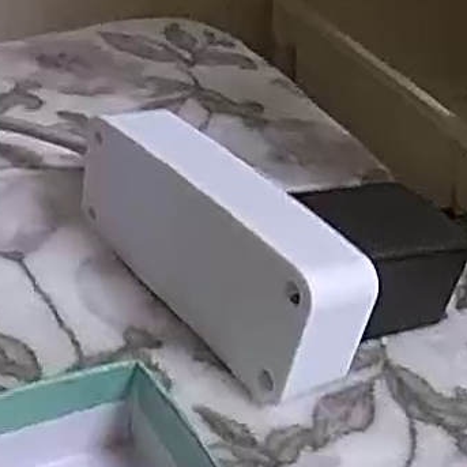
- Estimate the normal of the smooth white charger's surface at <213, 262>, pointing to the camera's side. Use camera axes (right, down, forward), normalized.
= [-0.77, 0.15, -0.62]
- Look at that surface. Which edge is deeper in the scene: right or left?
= The left edge.
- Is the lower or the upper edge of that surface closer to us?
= The upper edge.
